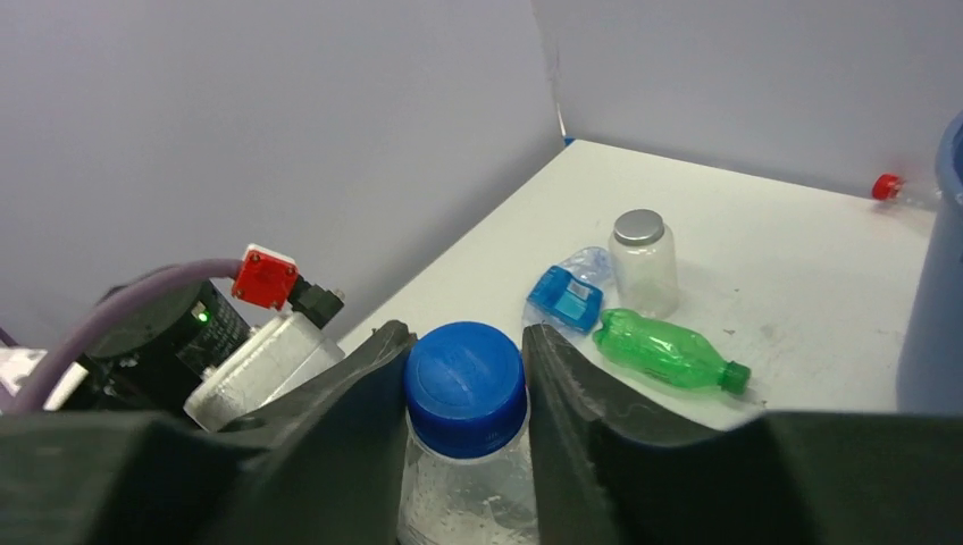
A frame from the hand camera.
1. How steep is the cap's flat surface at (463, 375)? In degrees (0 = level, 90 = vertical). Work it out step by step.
Normal (right, down, forward): (-0.08, -0.67, -0.74)
Up: (-0.31, -0.70, -0.64)
Result: 15°
